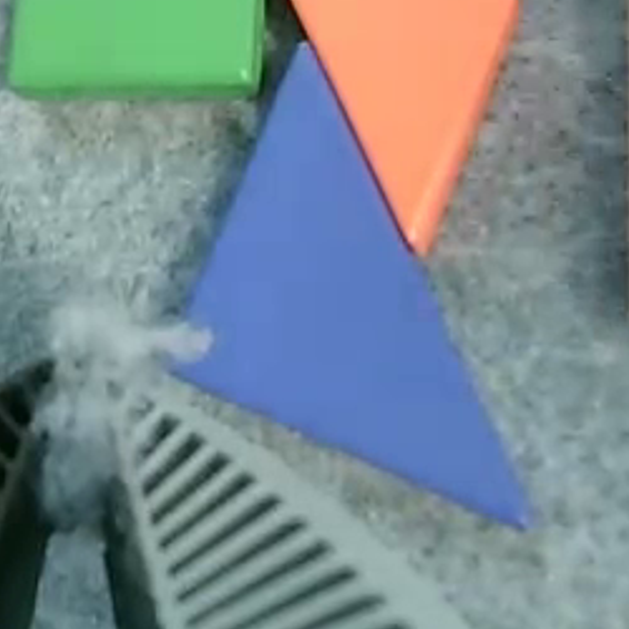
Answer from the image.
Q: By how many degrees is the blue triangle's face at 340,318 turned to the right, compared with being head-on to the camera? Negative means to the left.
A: -9
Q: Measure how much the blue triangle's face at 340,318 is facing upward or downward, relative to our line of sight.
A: 6° upward
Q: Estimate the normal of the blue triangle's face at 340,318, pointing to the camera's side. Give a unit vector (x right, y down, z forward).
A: [-0.18, -0.11, -0.98]
